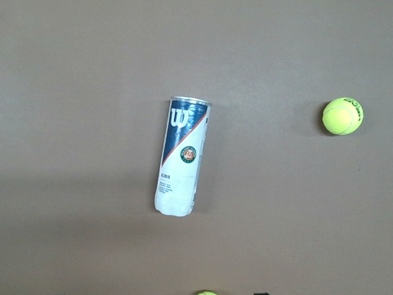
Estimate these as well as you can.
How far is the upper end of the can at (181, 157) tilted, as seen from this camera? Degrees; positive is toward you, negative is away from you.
5
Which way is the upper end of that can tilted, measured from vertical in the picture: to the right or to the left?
Right
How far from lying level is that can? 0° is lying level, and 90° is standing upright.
1 degree
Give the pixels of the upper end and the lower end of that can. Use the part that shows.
(191, 97) and (171, 215)
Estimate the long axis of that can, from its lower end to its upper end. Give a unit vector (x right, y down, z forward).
x=0.17, y=-0.98, z=-0.04
